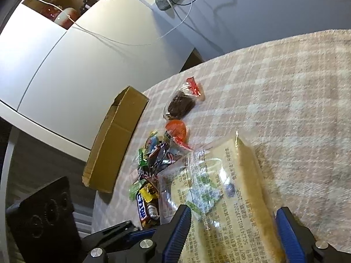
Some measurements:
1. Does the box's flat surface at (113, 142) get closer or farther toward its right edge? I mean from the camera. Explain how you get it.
Normal (right, down, forward): (0.62, -0.04, -0.79)
Result: Farther.
